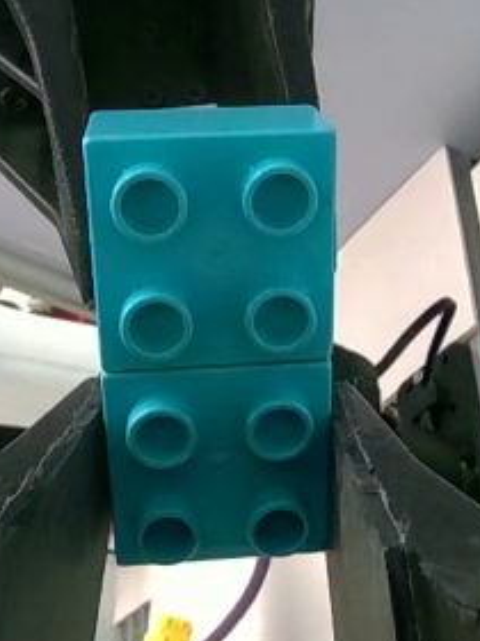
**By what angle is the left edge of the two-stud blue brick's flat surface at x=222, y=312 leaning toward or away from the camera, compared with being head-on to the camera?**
2 degrees toward the camera

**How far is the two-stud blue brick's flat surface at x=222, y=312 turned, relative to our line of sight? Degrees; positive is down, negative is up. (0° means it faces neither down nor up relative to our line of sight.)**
20

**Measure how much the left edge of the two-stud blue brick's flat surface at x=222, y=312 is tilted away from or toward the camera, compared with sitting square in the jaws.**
4 degrees toward the camera

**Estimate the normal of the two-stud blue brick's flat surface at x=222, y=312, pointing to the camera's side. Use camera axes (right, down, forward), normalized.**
x=0.04, y=0.36, z=-0.93

